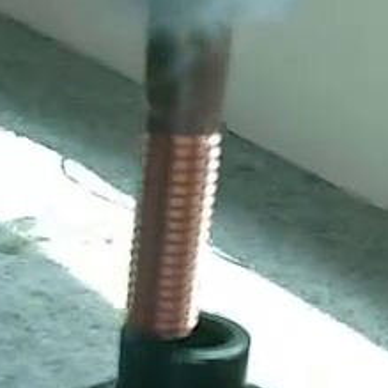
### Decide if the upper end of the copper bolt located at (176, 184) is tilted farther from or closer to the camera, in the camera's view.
closer to the camera

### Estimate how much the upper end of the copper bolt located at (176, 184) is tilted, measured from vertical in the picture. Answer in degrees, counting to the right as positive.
7

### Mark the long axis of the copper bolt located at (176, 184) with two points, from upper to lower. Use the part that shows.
(197, 26) and (156, 337)

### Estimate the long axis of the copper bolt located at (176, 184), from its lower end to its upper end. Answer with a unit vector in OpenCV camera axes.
x=0.13, y=-0.92, z=-0.36

